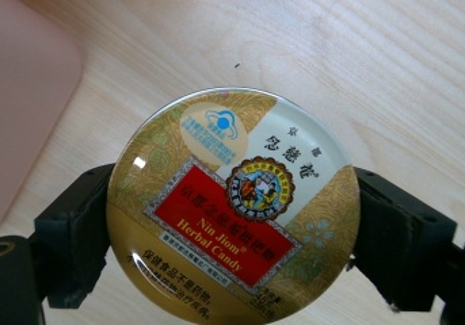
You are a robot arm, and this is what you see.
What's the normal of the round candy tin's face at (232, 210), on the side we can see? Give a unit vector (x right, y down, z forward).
[0.08, 0.18, -0.98]

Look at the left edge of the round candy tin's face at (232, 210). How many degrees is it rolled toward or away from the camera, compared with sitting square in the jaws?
2 degrees away from the camera

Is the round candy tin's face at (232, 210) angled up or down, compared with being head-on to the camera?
Down

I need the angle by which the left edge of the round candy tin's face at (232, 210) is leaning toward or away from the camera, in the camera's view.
4 degrees toward the camera

